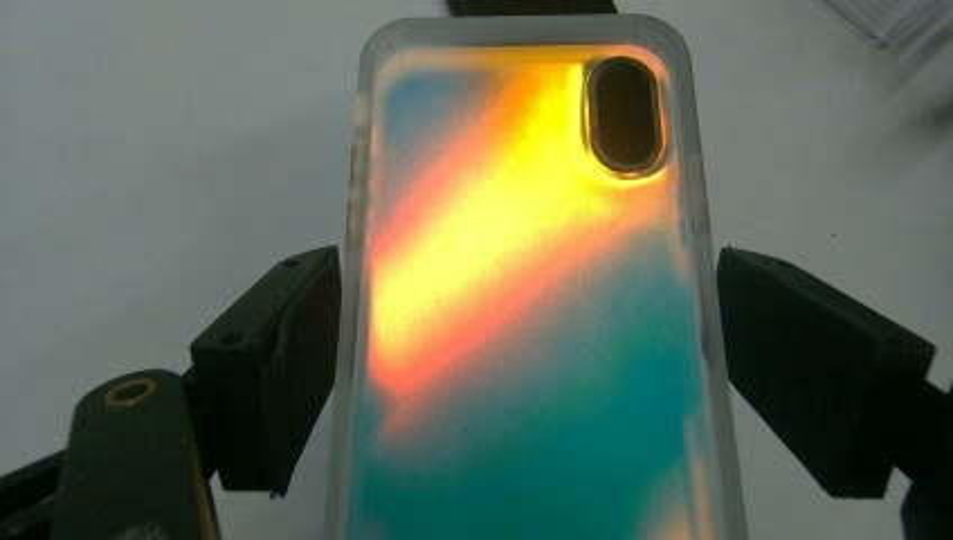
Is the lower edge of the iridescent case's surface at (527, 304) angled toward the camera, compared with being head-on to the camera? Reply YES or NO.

YES

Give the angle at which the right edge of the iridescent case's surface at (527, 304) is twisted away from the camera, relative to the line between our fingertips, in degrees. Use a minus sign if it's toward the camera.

-2

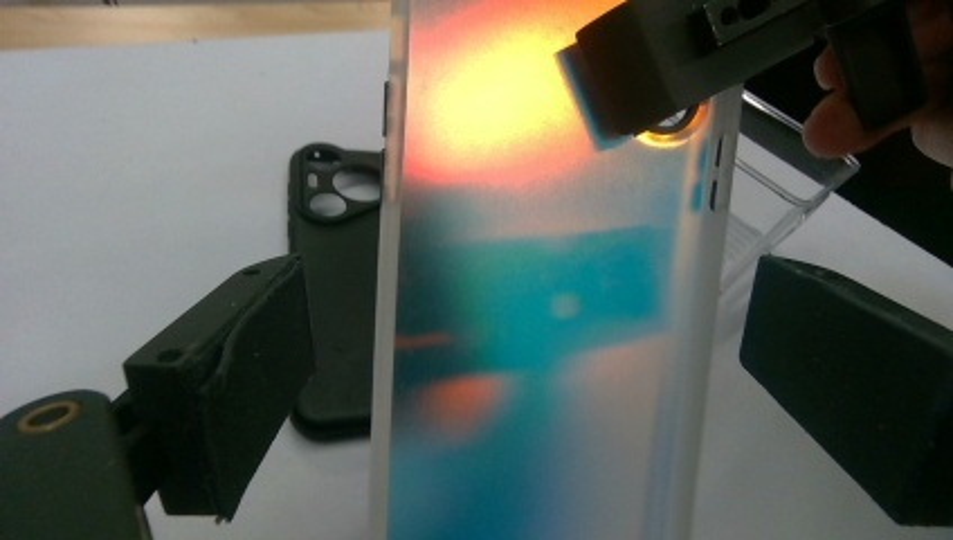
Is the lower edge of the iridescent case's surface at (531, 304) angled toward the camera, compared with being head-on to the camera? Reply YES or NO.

NO

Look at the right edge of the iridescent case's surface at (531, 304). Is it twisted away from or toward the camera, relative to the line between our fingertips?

Away.

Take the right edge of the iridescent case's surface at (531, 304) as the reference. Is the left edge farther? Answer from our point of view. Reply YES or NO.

NO

